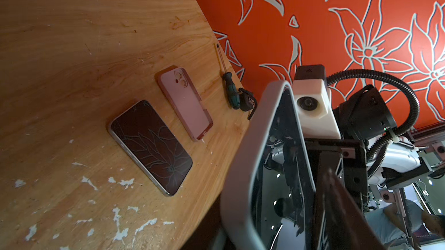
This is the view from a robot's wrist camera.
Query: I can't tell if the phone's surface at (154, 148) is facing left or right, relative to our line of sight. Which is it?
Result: right
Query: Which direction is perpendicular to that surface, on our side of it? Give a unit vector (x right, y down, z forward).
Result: x=0.78, y=-0.27, z=-0.56
